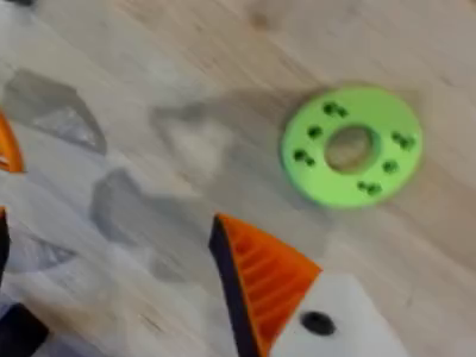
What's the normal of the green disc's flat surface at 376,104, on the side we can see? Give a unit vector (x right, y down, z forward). x=0.04, y=0.10, z=-0.99
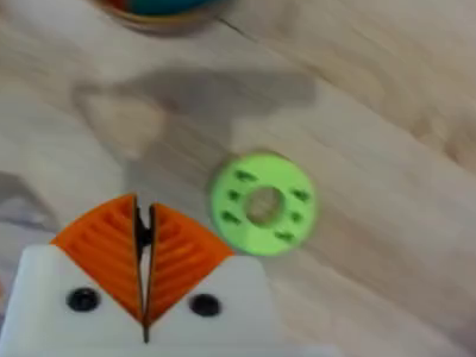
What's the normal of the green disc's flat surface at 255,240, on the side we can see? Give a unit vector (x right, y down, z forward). x=0.21, y=0.19, z=-0.96
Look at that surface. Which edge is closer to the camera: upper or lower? upper
